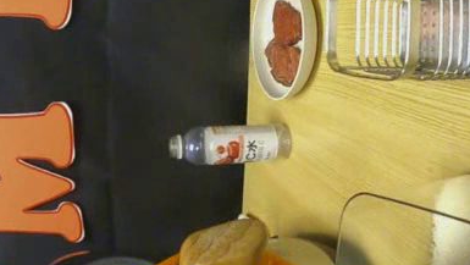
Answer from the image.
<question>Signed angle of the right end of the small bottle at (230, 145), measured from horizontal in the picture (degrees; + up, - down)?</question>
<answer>3</answer>
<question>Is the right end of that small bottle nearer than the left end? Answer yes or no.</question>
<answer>no</answer>
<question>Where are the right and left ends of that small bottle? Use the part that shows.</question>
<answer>(291, 141) and (168, 148)</answer>
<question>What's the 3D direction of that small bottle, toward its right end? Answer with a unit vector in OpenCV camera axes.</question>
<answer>[0.96, -0.05, 0.26]</answer>
